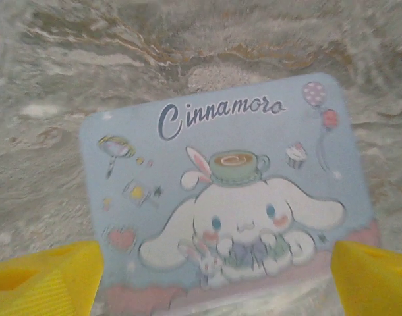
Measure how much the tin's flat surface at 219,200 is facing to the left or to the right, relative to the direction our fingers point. 6° right
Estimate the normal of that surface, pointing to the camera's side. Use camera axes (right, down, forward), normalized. (0.03, -0.11, -0.99)
